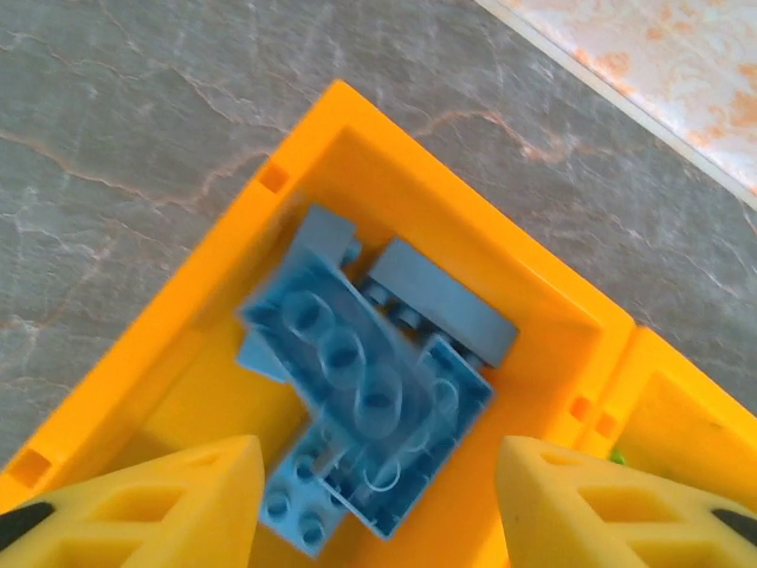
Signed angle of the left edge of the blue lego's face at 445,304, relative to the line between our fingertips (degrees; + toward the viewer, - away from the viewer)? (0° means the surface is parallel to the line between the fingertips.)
12
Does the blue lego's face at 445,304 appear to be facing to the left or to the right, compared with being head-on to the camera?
right
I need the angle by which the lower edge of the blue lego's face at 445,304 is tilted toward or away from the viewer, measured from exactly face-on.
2 deg toward
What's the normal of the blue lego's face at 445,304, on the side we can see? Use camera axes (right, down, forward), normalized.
[0.19, -0.08, -0.98]
